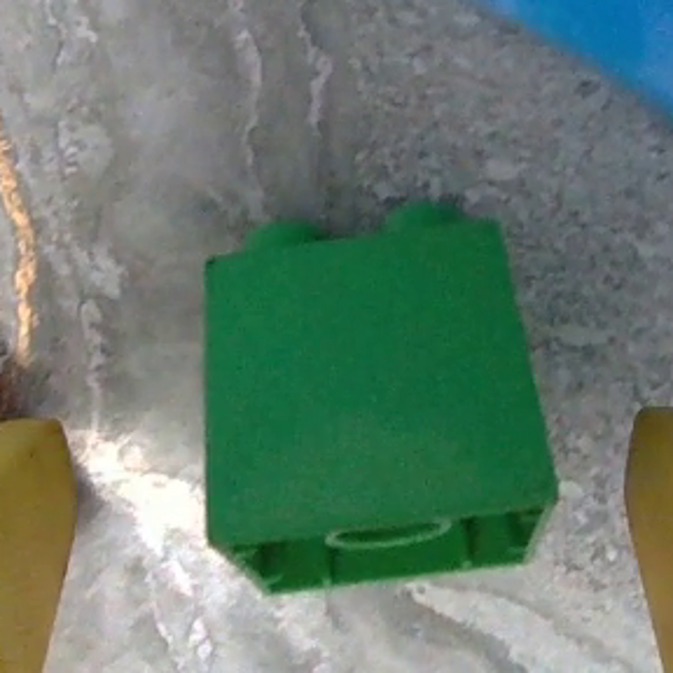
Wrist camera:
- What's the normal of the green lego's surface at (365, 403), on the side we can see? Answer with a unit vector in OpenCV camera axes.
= [-0.09, -0.39, -0.92]
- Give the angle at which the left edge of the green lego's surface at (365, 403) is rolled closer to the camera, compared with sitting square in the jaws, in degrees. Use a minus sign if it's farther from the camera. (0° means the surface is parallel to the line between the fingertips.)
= -4
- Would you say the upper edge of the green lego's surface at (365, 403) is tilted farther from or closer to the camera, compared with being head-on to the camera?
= farther
